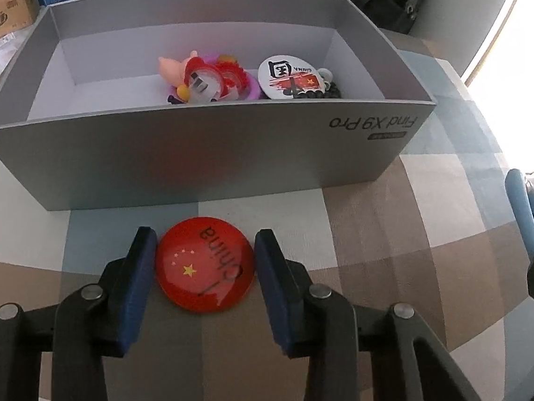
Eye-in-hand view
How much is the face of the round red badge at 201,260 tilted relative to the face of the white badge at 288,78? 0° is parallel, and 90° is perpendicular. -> 11 deg.
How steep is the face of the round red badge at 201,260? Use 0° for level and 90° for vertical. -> 5 deg.
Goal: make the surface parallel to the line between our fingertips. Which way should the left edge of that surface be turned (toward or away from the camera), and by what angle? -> Turn it toward the camera by 3 deg.
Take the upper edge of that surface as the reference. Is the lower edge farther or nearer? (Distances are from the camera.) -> Nearer.
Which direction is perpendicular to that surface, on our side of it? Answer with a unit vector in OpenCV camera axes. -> [0.14, -0.48, -0.87]
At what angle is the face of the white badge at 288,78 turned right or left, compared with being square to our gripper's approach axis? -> Right by 1 deg.
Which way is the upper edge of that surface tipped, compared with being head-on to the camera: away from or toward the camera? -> Away.
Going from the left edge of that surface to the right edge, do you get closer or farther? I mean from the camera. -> Farther.
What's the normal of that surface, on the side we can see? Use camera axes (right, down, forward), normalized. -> [0.23, -0.31, -0.92]
